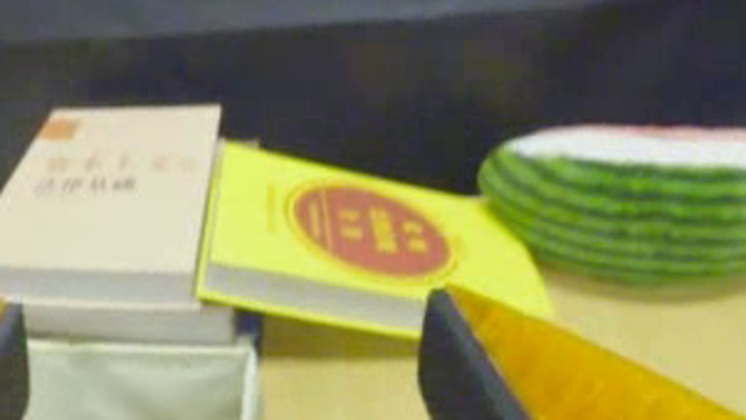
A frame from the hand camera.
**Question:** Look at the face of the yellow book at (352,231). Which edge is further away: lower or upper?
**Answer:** the upper edge

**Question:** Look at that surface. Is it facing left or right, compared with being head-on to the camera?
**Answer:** right

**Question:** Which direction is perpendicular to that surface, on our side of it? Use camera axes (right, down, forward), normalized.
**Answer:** (0.36, -0.80, -0.48)

